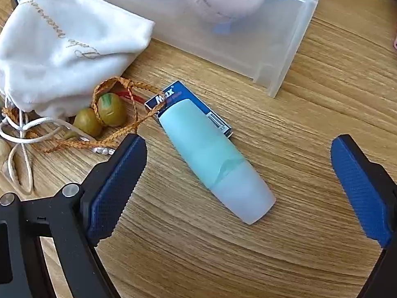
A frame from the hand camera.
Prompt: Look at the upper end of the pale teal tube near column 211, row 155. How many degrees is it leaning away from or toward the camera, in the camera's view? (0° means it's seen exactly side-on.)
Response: 7 degrees away

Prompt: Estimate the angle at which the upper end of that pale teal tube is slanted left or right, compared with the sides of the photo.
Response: 39 degrees left

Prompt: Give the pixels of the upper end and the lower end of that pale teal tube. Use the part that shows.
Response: column 163, row 91 and column 263, row 216

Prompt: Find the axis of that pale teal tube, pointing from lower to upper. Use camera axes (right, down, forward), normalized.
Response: x=-0.60, y=-0.79, z=0.16

